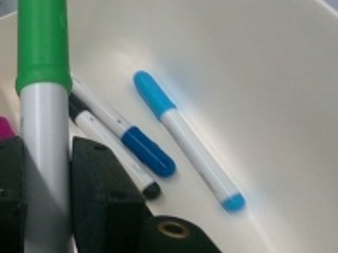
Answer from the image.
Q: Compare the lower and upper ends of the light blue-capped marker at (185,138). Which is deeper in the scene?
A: The upper end
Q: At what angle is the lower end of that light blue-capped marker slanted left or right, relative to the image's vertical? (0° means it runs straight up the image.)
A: 37 deg right
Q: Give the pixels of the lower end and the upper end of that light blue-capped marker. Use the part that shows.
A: (239,209) and (136,73)
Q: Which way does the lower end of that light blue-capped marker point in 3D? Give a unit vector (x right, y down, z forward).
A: (0.54, 0.79, -0.30)
